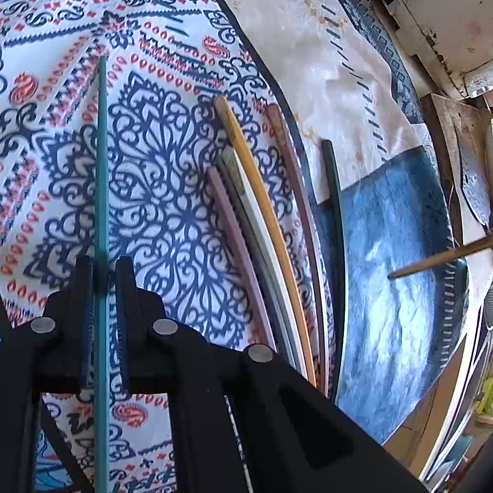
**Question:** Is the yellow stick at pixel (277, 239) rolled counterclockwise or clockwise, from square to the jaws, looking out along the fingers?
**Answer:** counterclockwise

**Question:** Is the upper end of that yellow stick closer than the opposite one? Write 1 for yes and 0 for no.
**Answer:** 1

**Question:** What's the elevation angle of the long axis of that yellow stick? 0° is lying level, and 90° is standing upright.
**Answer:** 2°

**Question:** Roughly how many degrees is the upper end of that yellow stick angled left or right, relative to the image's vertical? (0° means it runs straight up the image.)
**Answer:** 18° left

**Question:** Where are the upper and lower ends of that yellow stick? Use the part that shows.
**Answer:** (216, 97) and (313, 387)

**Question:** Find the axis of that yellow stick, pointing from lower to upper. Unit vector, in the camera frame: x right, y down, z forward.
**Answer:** [-0.35, -0.90, -0.26]

